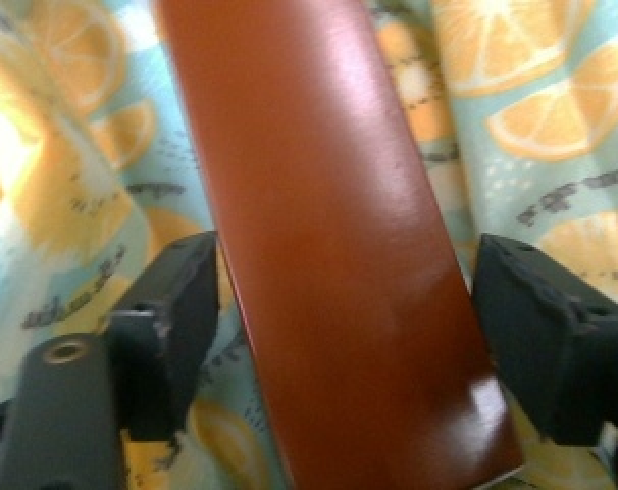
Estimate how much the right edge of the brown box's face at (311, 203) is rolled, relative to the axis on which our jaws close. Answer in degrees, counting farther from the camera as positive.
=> 4
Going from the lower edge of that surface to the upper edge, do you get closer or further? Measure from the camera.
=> Further
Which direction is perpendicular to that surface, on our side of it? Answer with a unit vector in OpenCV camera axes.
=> x=0.09, y=-0.13, z=-0.99
